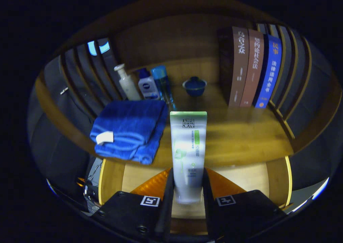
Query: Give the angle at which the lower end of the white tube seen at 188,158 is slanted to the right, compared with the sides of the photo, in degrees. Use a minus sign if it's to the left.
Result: -1
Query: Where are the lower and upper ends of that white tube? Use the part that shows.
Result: 187,204 and 190,111
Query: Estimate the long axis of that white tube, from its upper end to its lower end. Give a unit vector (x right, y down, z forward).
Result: [-0.01, 1.00, 0.04]
